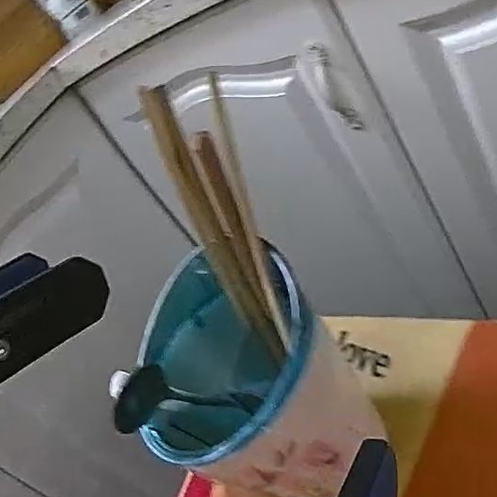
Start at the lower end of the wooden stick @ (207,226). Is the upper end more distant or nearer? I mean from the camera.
Nearer

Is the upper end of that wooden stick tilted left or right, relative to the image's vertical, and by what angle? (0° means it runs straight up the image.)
Left by 25 deg

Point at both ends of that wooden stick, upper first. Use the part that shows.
(147,85) and (277,364)

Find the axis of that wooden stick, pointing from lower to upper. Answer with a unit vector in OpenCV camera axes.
(-0.42, -0.86, -0.28)

